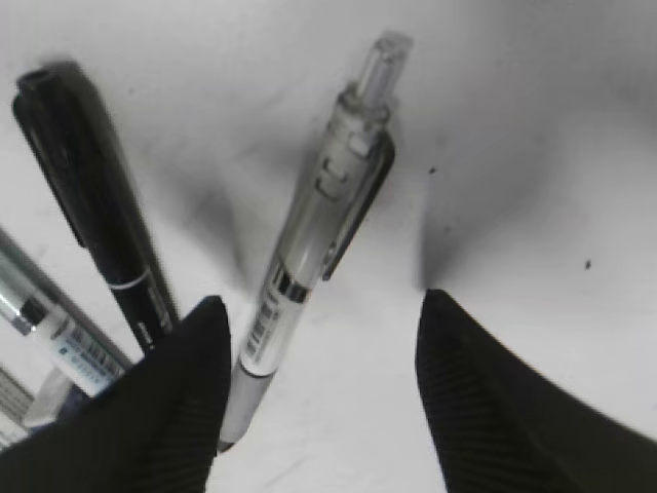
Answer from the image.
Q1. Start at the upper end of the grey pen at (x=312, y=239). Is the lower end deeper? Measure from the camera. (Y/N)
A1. Y

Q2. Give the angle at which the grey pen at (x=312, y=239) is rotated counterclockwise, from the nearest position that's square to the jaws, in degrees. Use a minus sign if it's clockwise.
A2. -20

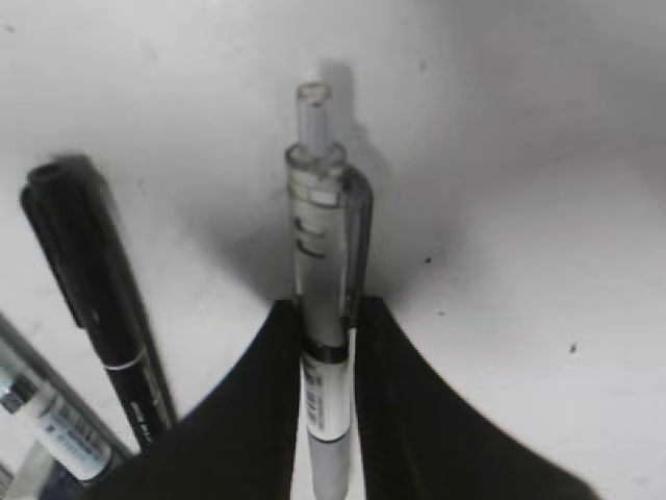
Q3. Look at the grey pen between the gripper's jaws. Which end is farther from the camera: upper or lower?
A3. the lower end

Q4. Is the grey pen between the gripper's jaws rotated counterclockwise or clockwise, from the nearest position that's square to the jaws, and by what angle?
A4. 1 deg counterclockwise

